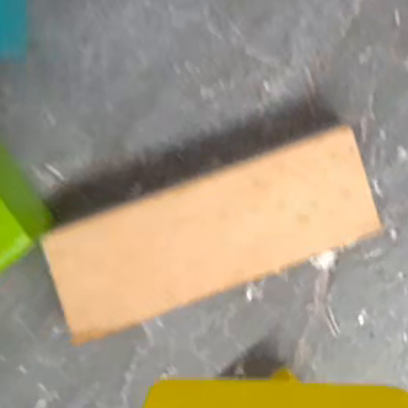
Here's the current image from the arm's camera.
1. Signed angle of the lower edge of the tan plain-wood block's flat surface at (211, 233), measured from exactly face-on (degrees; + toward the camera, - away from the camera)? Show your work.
Normal (right, down, forward): (-0.01, 0.11, -0.99)
Result: -8
